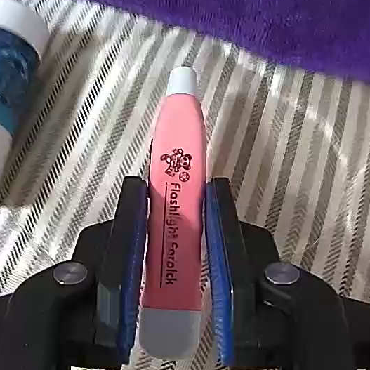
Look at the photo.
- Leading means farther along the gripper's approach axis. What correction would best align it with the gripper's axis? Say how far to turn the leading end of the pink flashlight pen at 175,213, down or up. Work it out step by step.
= Ends: upper 181,66; lower 168,359
Axis, lower to upper (right, down, forward): [0.03, -0.95, 0.30]
Fingers: [-0.02, -0.48, 0.88]
Result: Turn it down by 44 degrees
